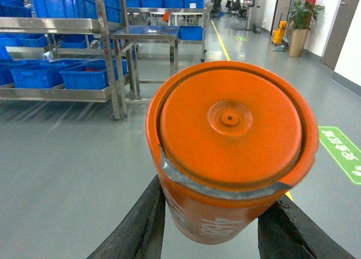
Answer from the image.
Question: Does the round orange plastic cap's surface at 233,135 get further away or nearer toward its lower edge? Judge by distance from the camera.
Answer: Nearer

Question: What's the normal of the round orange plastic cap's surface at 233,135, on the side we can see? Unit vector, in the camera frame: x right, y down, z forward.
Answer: [-0.04, -0.26, -0.97]

